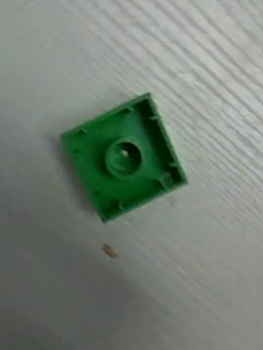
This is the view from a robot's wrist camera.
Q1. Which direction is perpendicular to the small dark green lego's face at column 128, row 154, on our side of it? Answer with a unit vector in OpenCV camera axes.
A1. x=-0.07, y=0.19, z=-0.98

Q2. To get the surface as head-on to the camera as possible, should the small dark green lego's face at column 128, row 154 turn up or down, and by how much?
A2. turn it up by 9°

